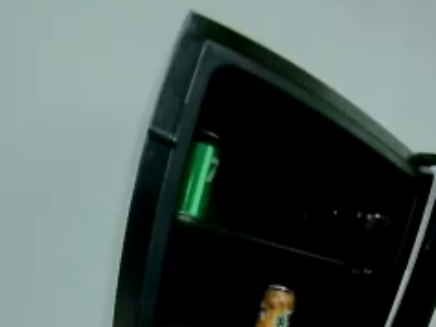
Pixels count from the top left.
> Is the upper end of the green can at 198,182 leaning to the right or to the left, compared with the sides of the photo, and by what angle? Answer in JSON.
{"direction": "right", "degrees": 14}
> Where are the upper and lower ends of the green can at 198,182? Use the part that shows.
209,141 and 189,221
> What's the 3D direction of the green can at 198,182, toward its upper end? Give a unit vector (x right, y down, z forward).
[0.25, -0.96, 0.14]
